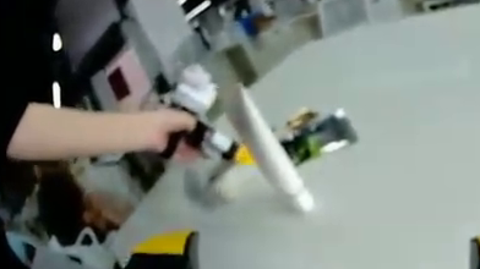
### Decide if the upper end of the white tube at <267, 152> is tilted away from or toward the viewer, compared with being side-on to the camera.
Toward the viewer

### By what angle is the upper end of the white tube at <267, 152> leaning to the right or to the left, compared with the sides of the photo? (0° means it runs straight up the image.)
To the left by 33°

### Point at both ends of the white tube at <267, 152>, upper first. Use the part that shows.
<229, 90> and <308, 211>

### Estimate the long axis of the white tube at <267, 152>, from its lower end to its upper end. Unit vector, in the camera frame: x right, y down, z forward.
x=-0.52, y=-0.78, z=-0.35

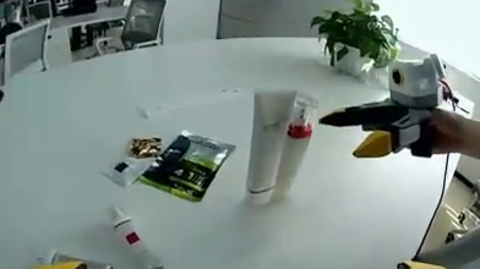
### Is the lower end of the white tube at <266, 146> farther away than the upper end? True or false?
True

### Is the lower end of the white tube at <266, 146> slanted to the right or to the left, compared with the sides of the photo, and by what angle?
To the left by 10°

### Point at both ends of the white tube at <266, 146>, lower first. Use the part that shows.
<256, 204> and <276, 87>

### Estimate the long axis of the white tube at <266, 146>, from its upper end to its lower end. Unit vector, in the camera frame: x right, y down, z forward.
x=-0.08, y=0.85, z=0.53

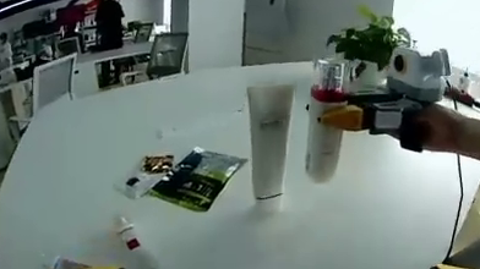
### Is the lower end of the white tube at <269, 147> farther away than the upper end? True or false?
True

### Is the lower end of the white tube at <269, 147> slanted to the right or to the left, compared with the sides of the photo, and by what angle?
To the left by 2°

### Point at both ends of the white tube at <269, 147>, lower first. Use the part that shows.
<267, 209> and <272, 84>

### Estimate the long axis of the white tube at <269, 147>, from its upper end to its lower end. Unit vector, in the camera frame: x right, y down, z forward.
x=0.02, y=0.91, z=0.41

